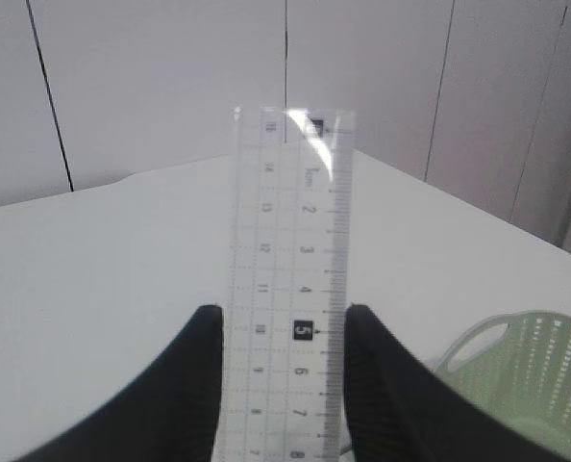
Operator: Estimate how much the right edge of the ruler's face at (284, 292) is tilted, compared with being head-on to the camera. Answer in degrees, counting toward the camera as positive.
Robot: 0
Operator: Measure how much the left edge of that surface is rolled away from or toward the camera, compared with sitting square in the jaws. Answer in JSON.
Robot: {"direction": "away", "degrees": 1}
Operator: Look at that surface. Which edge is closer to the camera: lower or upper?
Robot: The upper edge
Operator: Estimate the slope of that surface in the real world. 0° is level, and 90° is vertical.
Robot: 66 deg
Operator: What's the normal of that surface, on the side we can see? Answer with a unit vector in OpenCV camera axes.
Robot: x=0.00, y=0.11, z=-0.99
